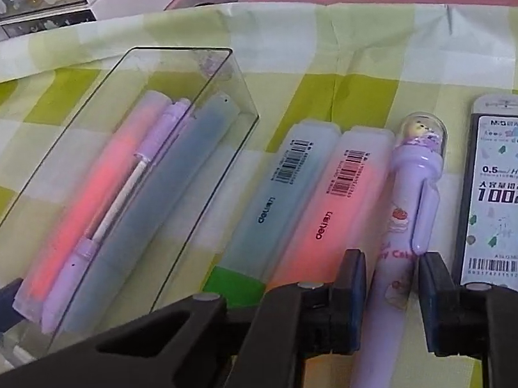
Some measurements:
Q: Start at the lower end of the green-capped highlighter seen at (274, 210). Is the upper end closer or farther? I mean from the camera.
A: Farther.
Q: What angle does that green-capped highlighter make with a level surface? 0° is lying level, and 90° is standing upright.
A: 1°.
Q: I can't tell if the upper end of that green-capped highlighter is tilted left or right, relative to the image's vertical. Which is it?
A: Right.
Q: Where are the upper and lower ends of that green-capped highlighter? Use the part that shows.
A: (324, 117) and (226, 303)
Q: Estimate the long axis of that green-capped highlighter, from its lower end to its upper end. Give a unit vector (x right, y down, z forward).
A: [0.46, -0.80, 0.38]
